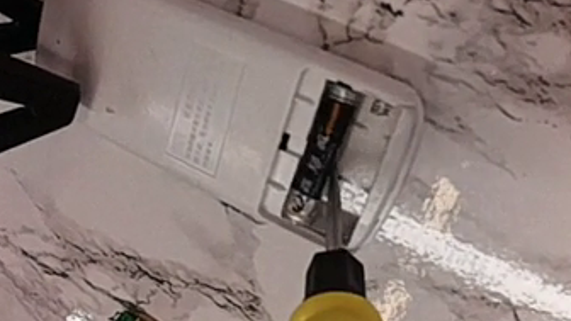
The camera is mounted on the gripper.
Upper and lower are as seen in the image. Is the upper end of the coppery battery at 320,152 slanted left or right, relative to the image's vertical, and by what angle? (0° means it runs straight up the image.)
20 degrees right

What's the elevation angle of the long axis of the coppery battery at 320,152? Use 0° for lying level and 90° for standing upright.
2 degrees

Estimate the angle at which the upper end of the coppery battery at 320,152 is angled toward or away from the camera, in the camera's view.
21 degrees toward

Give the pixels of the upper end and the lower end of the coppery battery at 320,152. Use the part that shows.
345,84 and 295,220

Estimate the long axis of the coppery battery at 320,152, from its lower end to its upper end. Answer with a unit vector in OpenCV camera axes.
x=0.30, y=-0.87, z=-0.38

